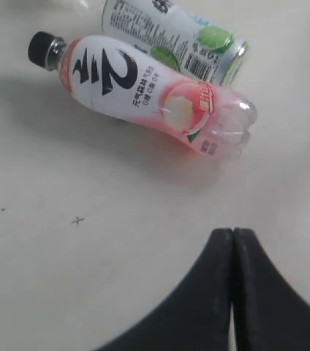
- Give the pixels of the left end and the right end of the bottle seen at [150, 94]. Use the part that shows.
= [30, 41] and [249, 137]
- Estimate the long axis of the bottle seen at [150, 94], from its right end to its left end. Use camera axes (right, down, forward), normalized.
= x=-0.92, y=-0.39, z=0.08
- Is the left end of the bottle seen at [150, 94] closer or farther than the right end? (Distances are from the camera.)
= farther
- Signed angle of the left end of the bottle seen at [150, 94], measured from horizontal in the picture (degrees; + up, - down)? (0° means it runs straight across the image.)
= 24
